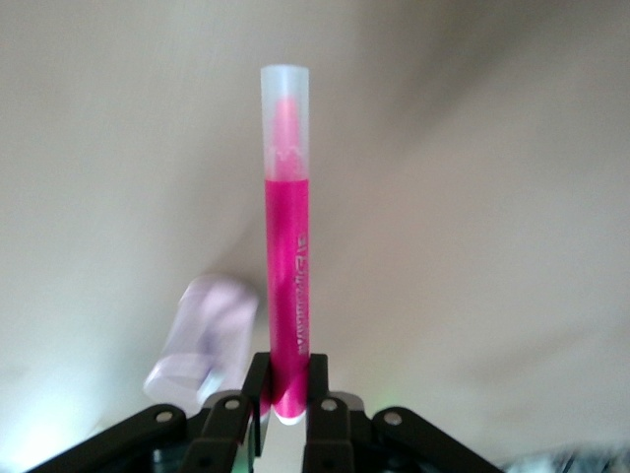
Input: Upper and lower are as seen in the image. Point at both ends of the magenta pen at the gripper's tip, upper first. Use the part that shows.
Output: (283, 65) and (290, 424)
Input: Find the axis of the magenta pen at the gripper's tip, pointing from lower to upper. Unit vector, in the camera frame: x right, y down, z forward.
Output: (0.00, -0.97, -0.26)
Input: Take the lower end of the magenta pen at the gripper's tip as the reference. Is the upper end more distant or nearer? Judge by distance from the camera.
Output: Nearer
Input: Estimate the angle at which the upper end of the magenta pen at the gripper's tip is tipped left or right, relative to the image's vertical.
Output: Left by 1°
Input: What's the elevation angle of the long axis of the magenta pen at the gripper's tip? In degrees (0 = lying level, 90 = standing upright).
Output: 29°
